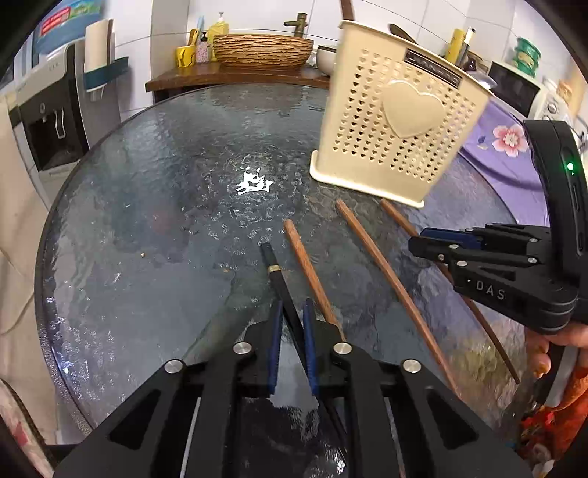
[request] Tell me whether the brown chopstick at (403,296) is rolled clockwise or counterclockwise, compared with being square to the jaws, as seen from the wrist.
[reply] CCW
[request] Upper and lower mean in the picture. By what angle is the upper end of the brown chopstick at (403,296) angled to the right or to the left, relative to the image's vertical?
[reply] left by 32 degrees
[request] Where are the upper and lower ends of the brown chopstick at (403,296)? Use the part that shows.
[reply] (336,199) and (458,396)
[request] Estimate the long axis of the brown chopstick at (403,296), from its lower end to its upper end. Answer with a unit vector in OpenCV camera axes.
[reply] [-0.41, -0.75, 0.52]
